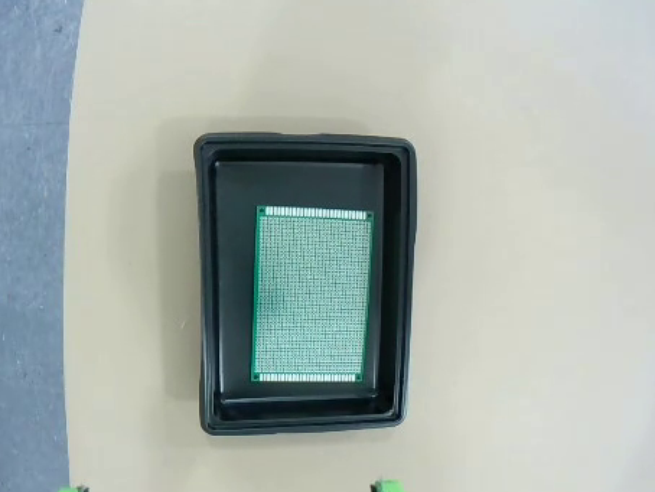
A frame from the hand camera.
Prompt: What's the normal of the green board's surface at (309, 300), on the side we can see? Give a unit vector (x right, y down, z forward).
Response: (0.22, 0.05, -0.98)

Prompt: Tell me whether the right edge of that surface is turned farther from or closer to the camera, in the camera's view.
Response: farther from the camera

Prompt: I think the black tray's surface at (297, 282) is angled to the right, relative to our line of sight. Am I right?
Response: yes

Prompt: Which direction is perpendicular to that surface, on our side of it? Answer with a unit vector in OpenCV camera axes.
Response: (0.22, 0.05, -0.97)

